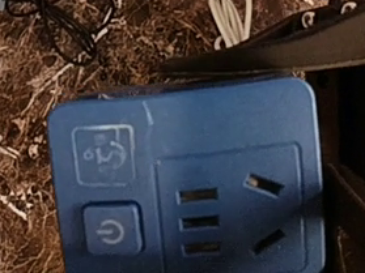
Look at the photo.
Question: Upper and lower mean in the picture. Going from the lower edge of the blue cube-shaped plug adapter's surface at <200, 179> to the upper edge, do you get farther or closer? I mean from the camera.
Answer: closer

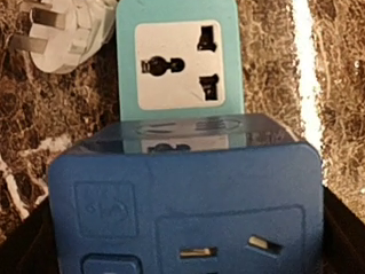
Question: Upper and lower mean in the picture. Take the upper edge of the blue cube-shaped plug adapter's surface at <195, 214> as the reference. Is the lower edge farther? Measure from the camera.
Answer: yes

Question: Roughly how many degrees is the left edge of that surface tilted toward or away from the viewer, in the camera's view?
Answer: 0 degrees

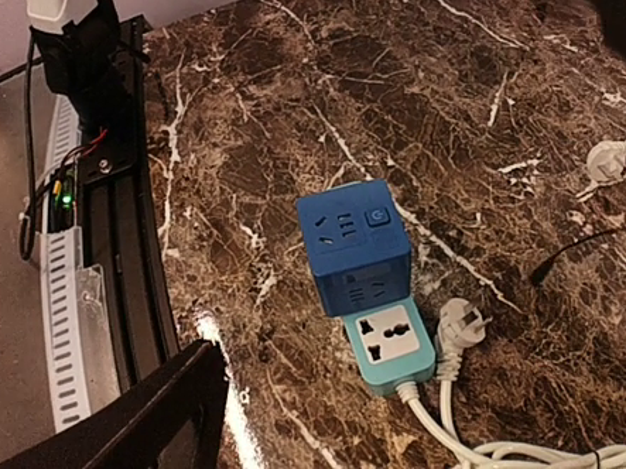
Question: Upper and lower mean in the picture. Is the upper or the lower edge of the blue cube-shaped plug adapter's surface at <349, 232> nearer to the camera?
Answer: the lower edge

